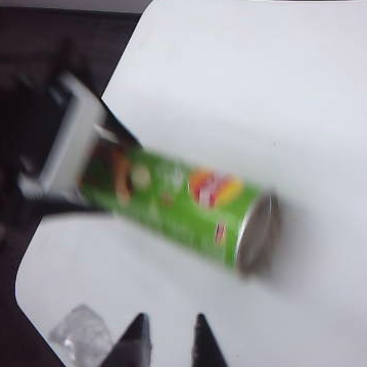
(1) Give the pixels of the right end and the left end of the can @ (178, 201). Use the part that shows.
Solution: (269, 238) and (87, 164)
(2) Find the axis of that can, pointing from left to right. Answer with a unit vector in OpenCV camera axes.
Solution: x=0.79, y=0.30, z=-0.54
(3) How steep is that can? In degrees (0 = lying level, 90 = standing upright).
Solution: 15°.
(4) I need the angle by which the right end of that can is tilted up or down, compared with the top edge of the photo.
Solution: 22° down.
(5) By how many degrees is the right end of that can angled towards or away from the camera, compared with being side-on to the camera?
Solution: 34° towards the camera.
